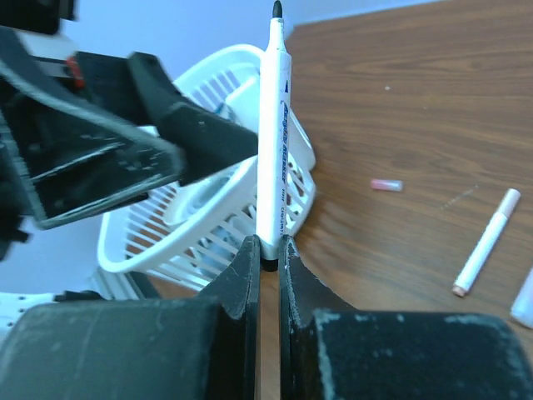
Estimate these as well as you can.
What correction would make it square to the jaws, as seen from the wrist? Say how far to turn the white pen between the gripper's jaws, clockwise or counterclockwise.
turn it CCW by 3 degrees

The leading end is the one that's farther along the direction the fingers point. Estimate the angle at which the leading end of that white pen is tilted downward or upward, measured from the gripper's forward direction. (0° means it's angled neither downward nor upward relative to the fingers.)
up by 49 degrees

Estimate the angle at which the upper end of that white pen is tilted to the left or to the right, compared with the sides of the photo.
right by 2 degrees

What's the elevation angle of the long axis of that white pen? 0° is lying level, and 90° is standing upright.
36 degrees

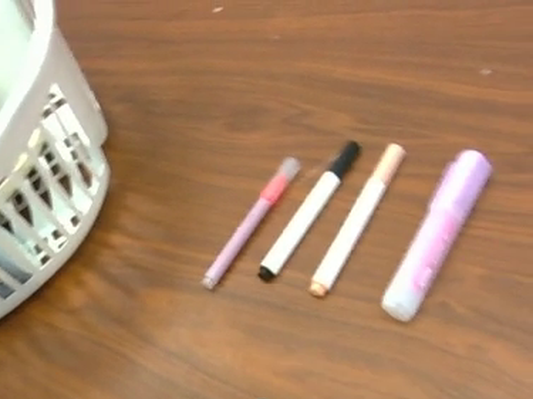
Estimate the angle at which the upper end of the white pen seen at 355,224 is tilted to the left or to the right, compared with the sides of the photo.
right by 29 degrees

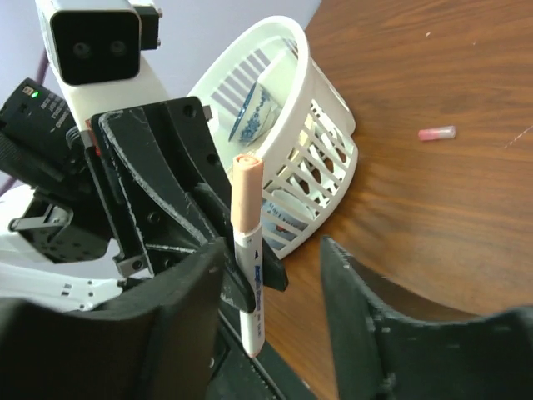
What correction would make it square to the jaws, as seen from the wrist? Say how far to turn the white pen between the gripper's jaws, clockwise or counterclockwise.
turn it CW by 2 degrees

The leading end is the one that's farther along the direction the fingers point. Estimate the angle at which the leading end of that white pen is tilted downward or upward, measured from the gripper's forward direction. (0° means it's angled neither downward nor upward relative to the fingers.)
up by 69 degrees

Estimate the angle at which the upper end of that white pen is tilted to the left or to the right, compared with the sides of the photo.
left by 4 degrees

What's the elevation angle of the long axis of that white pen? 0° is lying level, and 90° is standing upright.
43 degrees

